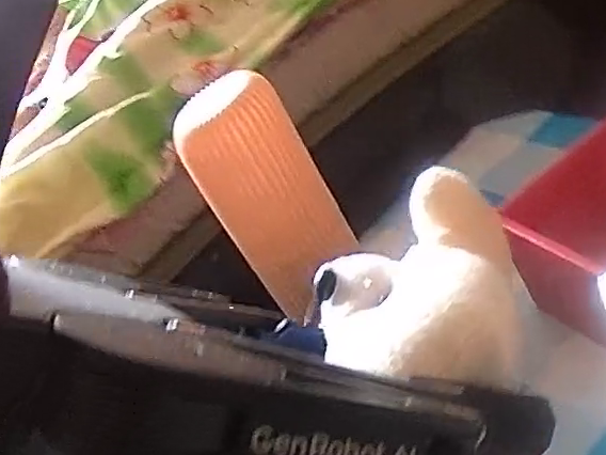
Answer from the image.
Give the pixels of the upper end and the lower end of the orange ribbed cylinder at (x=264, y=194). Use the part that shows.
(x=205, y=87) and (x=329, y=298)
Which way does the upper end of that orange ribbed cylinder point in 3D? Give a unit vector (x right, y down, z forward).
[-0.49, -0.74, -0.46]
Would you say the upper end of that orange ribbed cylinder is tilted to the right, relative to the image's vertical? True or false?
False
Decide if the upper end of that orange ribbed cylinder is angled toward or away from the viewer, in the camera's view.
Toward
